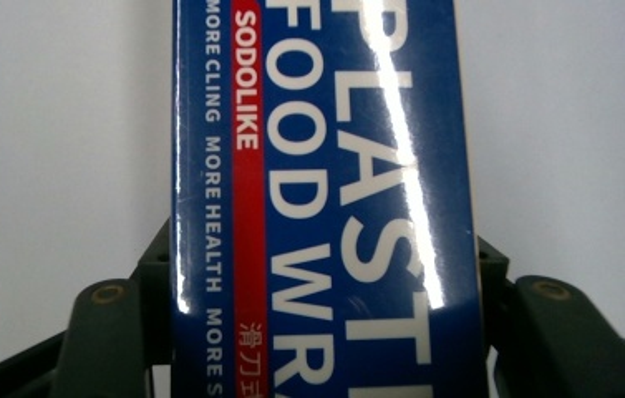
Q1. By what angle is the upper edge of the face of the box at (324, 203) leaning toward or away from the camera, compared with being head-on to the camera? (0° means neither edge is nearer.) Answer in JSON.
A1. {"direction": "away", "degrees": 5}

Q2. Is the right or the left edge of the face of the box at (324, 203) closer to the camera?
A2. left

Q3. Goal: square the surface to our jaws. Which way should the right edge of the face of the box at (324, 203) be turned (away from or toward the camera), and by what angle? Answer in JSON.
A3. {"turn": "toward", "degrees": 2}

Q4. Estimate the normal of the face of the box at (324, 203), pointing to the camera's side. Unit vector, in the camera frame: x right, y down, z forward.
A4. (0.14, -0.09, -0.99)

